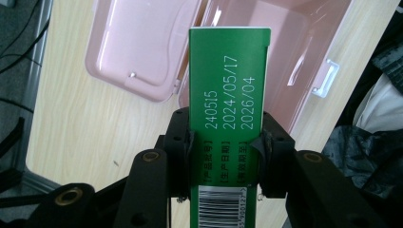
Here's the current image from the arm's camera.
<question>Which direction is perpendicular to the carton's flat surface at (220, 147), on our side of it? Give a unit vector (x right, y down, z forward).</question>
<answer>x=-0.05, y=0.18, z=-0.98</answer>
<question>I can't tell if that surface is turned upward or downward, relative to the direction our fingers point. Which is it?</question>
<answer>Up.</answer>
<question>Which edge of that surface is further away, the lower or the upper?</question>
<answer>Lower.</answer>
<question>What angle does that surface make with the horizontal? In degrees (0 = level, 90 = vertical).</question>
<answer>5 degrees.</answer>
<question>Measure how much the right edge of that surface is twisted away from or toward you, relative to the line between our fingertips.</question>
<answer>Toward by 3 degrees.</answer>
